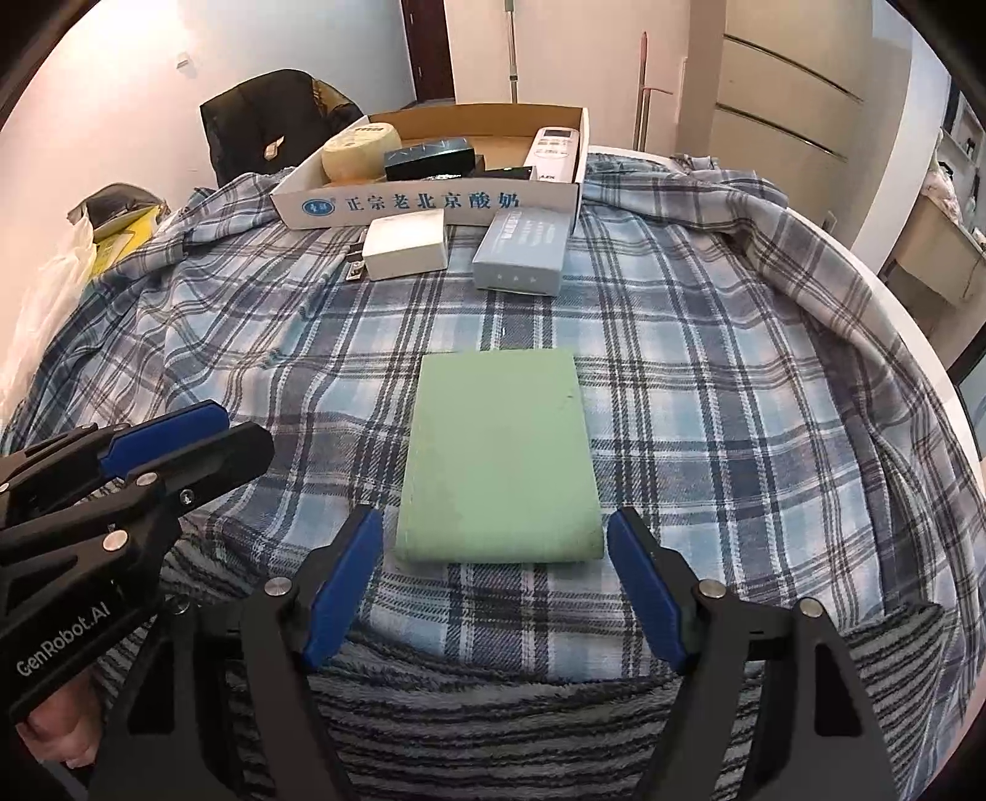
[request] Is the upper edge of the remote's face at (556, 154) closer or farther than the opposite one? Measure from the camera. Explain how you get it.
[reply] Normal (right, down, forward): [-0.11, -0.49, -0.87]
Result: farther
